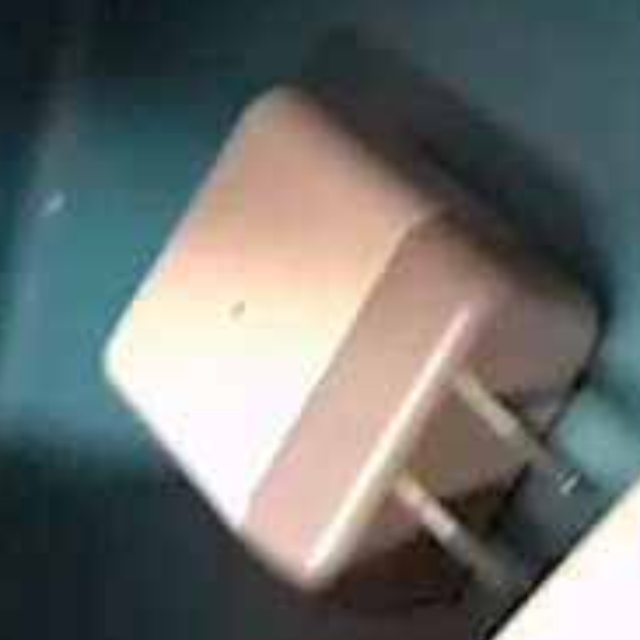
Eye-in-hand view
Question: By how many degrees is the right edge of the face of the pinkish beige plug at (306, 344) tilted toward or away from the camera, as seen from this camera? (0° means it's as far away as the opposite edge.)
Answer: toward by 37°

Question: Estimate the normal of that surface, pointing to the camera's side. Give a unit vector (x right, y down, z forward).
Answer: [-0.59, -0.19, -0.78]

